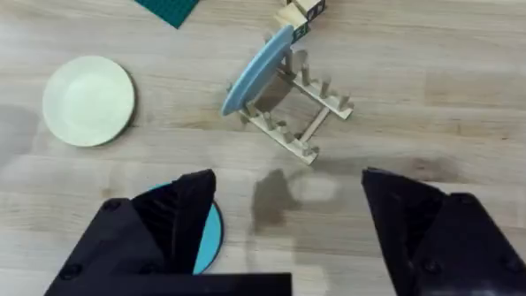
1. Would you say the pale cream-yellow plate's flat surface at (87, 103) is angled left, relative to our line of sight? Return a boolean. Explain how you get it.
Normal (right, down, forward): [-0.12, -0.13, -0.98]
Result: True
